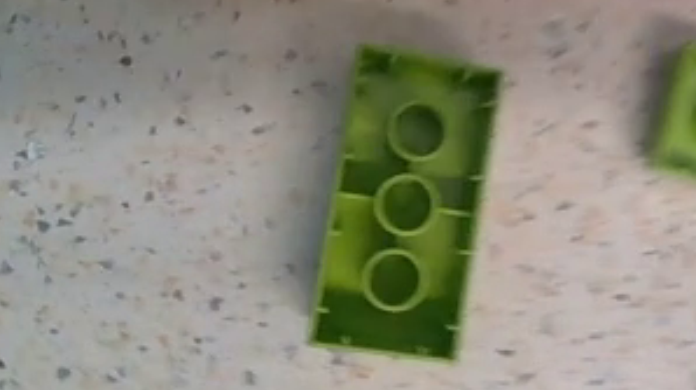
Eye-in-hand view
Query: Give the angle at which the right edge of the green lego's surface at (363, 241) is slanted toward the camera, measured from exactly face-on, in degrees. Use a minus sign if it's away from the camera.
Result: 4
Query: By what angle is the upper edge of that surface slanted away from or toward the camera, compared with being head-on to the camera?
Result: away from the camera by 3°
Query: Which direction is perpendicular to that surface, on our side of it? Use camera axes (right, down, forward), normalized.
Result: (-0.08, -0.11, -0.99)
